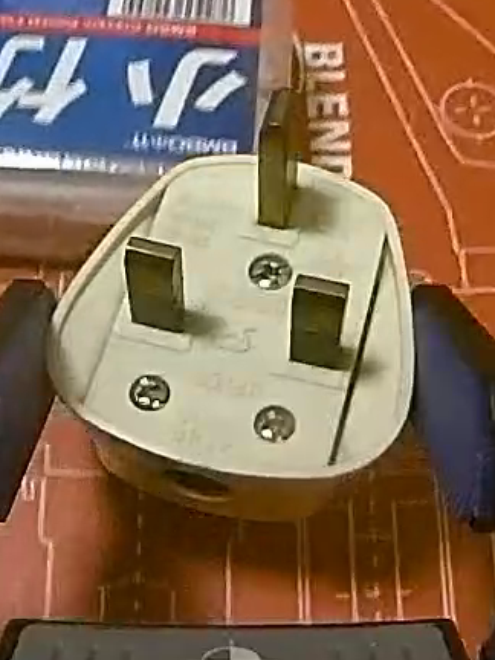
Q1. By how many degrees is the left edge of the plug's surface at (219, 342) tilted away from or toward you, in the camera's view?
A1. 2 deg away.

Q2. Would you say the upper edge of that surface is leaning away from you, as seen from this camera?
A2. Yes.

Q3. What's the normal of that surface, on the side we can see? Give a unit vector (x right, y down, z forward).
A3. x=-0.01, y=-0.60, z=-0.80

